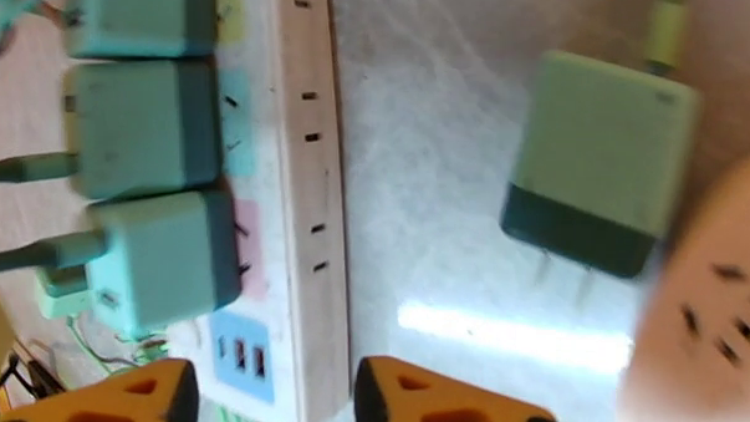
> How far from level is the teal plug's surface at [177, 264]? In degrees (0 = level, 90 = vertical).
86°
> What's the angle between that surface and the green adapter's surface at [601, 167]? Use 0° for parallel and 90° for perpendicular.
88°
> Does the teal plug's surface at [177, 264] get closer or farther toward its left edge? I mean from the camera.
closer
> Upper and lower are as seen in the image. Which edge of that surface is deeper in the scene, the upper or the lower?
lower
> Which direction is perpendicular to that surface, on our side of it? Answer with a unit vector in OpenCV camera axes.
(0.79, 0.11, -0.60)
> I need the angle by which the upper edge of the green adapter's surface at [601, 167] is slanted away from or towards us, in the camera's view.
5° towards
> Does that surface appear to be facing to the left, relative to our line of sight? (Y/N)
Y
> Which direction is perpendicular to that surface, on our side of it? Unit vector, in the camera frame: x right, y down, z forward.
(-0.58, 0.14, -0.80)
